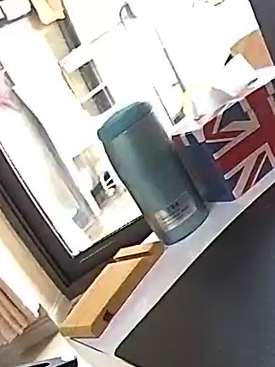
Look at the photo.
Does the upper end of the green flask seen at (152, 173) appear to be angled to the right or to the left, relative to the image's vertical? To the left
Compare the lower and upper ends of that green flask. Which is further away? The lower end
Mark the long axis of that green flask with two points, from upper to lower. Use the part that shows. (119, 109) and (188, 236)
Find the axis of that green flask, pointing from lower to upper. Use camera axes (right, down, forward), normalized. x=-0.53, y=-0.82, z=-0.20
